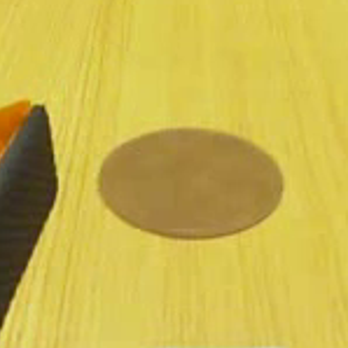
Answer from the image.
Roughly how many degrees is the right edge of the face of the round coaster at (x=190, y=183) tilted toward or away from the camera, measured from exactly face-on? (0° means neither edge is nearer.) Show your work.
Normal (right, down, forward): (0.03, -0.70, -0.71)
Result: 3° away from the camera
